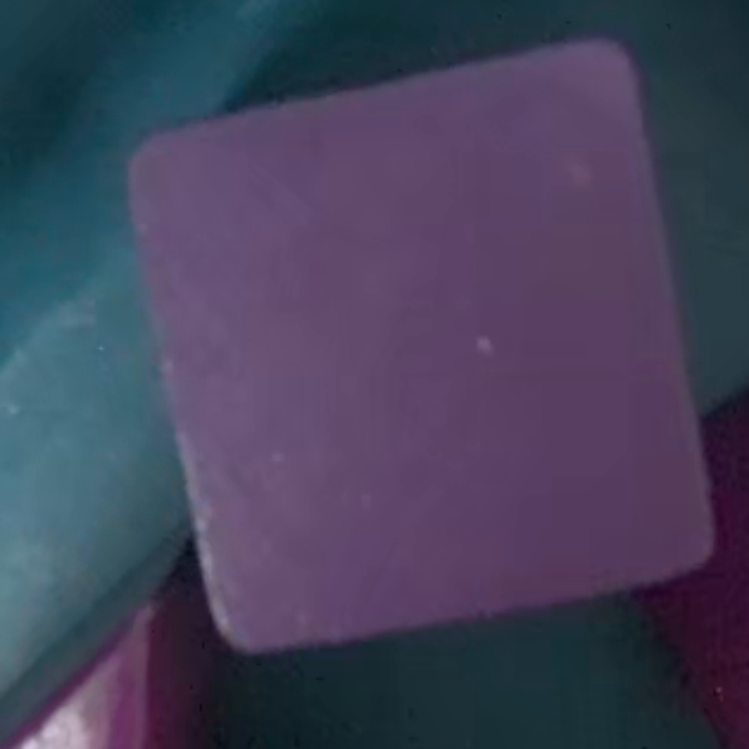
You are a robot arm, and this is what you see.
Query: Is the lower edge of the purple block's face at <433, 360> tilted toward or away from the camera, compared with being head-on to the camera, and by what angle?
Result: Away by 9°
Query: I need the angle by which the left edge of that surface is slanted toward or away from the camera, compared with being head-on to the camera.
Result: Away by 1°
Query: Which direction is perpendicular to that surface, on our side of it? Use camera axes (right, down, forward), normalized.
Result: [-0.05, 0.17, -0.98]
